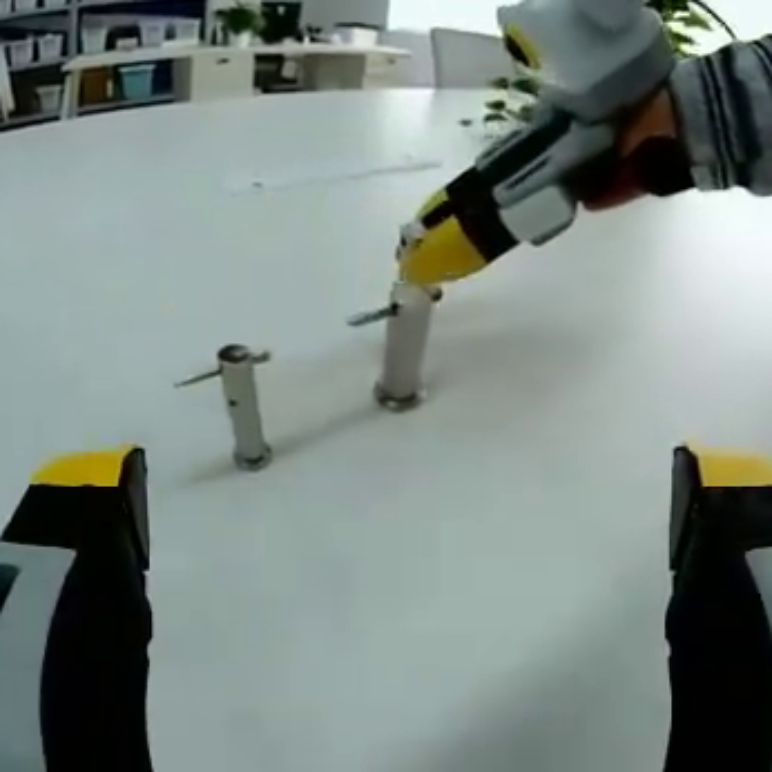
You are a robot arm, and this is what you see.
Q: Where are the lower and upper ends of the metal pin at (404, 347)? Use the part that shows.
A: (394, 410) and (414, 284)
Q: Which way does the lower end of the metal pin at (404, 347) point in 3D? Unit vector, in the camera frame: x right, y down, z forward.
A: (-0.09, 0.72, 0.69)
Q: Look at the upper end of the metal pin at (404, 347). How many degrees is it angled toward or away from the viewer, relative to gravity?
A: 0°
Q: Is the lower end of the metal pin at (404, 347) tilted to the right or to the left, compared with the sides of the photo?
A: Left
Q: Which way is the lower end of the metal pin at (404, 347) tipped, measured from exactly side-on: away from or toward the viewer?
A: Away
